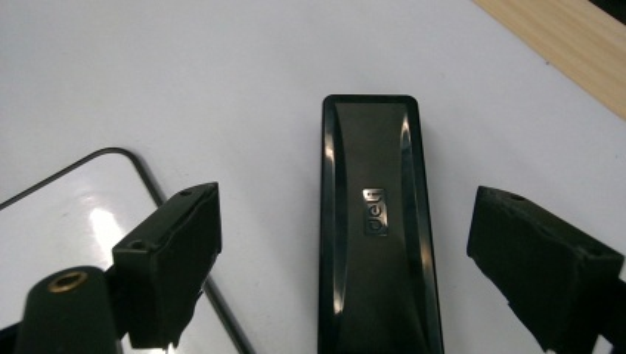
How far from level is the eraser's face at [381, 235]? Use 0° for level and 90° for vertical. 1 deg
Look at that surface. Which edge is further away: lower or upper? The upper edge
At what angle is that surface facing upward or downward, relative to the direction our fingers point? 39 deg upward
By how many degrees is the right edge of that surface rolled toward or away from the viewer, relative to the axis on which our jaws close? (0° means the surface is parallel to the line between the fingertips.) 2 deg toward the viewer
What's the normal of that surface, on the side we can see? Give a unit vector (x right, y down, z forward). [-0.03, -0.35, -0.94]
